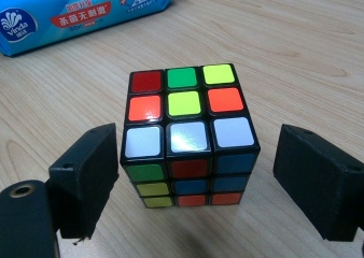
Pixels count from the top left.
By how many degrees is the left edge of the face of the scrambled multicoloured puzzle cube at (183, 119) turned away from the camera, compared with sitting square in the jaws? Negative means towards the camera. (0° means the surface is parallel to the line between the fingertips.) 8
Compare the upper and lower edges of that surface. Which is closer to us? The lower edge.
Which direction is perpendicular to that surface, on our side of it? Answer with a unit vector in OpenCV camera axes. (-0.10, -0.56, -0.82)
